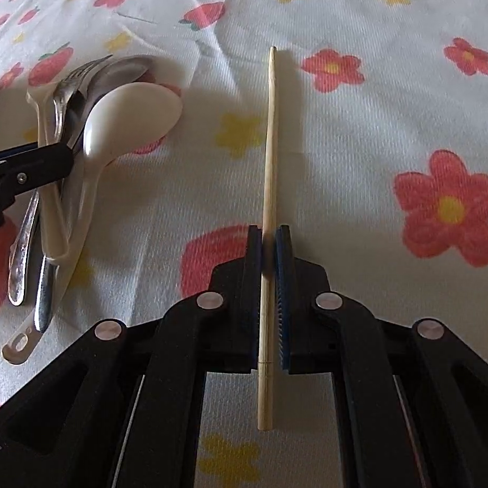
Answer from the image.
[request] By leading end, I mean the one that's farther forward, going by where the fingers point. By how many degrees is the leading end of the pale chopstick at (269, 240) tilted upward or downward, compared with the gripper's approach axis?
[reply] 45 deg upward
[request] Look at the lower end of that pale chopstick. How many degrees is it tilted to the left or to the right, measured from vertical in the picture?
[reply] 1 deg to the left
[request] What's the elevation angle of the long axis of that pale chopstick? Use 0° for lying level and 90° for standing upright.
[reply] 1 deg
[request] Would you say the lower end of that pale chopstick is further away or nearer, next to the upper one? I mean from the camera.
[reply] nearer
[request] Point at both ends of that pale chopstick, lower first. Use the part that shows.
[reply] (265, 430) and (272, 46)
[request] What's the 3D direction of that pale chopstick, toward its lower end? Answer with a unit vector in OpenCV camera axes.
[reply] (-0.05, 0.96, -0.26)
